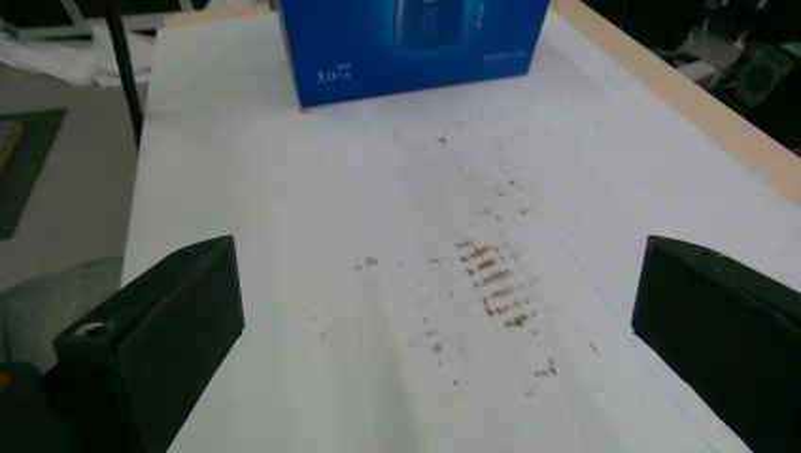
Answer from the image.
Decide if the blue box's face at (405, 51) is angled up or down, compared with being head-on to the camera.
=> down
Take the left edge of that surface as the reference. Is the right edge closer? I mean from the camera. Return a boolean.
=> false
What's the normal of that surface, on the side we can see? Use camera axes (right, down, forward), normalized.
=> x=0.28, y=0.74, z=-0.61
